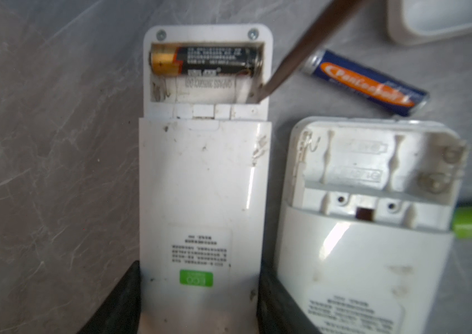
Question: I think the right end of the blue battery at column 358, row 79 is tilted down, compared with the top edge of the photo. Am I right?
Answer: Yes

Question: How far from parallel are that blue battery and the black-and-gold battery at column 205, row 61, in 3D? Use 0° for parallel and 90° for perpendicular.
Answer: 28 degrees

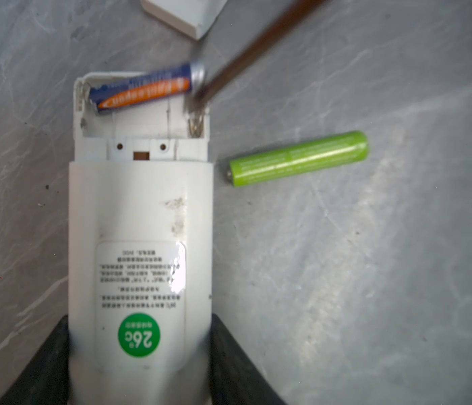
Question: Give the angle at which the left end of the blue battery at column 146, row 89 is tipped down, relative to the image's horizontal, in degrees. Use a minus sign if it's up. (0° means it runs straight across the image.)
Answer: 13

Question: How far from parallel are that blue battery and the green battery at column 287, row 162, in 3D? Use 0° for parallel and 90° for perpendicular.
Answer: 8 degrees

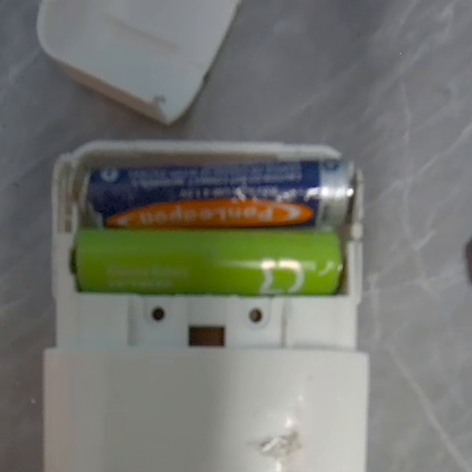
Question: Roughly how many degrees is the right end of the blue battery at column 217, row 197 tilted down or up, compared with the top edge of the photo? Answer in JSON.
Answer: {"direction": "none", "degrees": 0}

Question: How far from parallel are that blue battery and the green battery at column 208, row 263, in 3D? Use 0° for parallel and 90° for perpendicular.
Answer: 1 degree

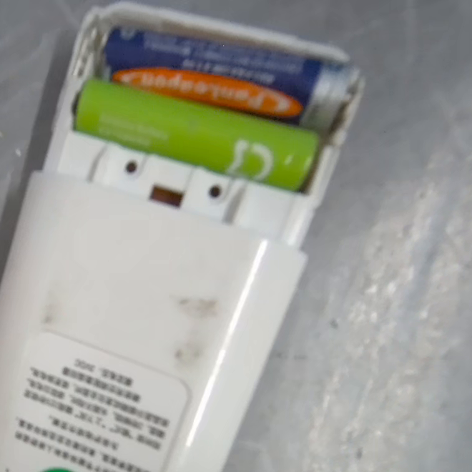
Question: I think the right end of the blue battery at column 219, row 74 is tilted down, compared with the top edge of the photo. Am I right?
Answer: Yes

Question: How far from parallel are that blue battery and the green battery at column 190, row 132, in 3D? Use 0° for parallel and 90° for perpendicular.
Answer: 2 degrees

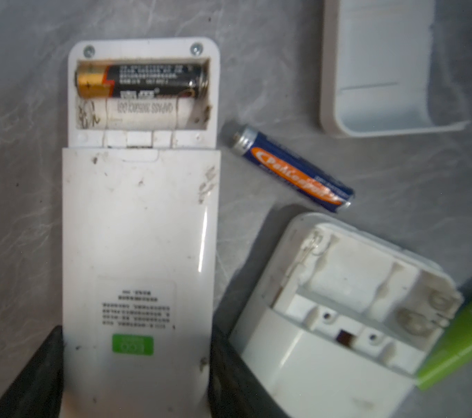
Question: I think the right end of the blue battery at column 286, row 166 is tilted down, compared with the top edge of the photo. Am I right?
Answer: Yes

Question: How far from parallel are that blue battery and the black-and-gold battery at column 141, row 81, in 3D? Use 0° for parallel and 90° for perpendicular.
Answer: 31 degrees

